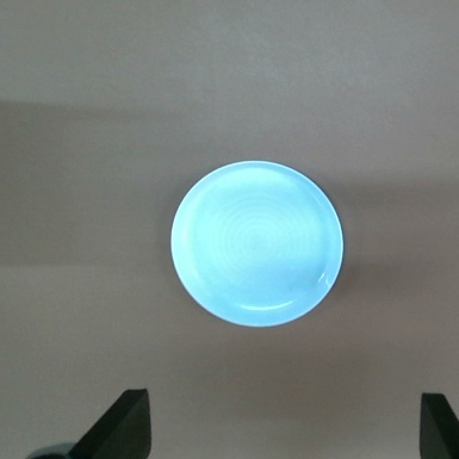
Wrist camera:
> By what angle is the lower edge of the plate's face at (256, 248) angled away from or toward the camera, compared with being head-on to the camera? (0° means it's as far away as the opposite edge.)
15° away from the camera
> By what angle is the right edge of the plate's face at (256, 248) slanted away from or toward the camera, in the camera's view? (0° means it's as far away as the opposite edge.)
7° toward the camera
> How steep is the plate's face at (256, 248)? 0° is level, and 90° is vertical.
0°
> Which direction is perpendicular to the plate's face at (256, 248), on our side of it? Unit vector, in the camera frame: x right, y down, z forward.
[-0.18, 0.21, -0.96]
